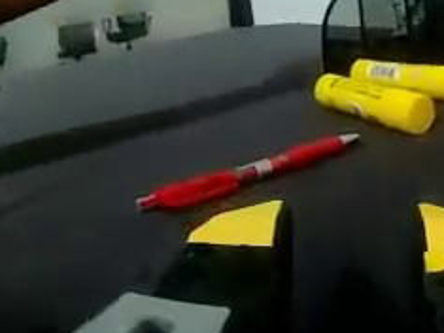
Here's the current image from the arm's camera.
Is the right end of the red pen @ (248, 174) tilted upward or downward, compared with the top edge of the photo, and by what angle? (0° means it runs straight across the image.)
up by 18 degrees
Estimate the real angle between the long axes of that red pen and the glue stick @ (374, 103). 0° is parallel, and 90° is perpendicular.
85 degrees
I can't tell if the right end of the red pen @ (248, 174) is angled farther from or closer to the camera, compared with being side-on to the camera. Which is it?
farther
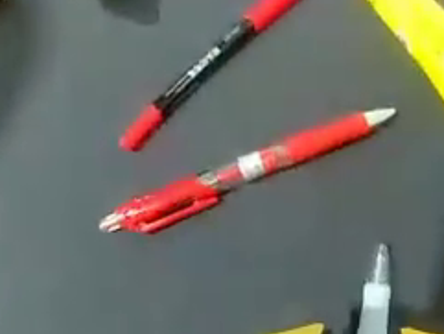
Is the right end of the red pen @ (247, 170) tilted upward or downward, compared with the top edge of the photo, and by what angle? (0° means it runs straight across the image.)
up by 23 degrees
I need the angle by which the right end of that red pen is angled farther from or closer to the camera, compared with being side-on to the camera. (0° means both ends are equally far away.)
closer by 4 degrees
